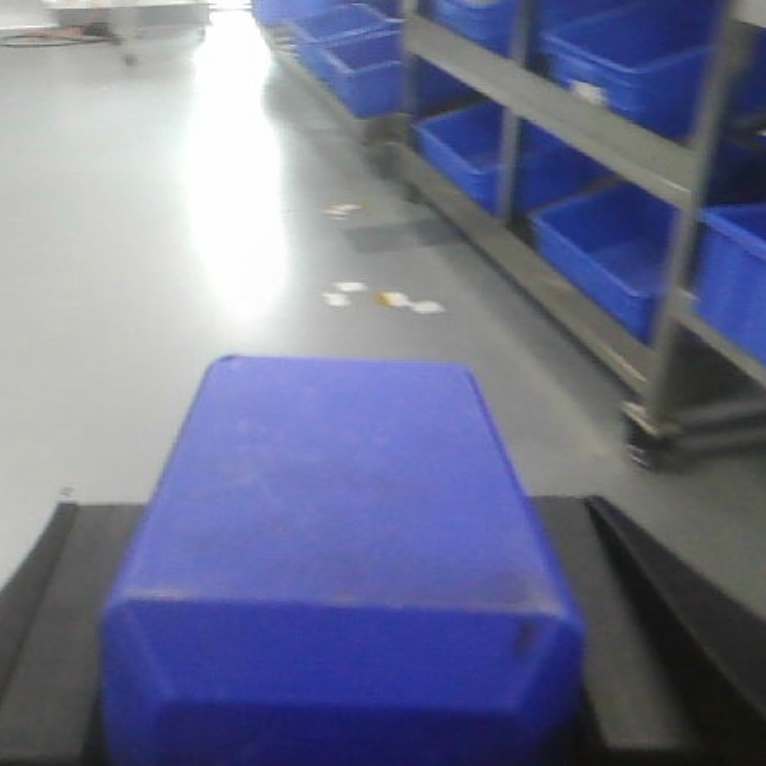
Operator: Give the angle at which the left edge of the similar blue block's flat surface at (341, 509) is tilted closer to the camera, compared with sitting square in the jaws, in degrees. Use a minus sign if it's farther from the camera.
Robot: -1
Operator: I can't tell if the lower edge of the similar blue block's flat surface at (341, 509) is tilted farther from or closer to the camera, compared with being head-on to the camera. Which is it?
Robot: Closer.
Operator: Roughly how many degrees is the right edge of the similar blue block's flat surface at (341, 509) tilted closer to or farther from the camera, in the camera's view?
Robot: Farther by 1°.
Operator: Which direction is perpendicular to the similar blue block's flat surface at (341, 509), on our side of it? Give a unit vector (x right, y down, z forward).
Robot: [0.03, -0.89, -0.45]
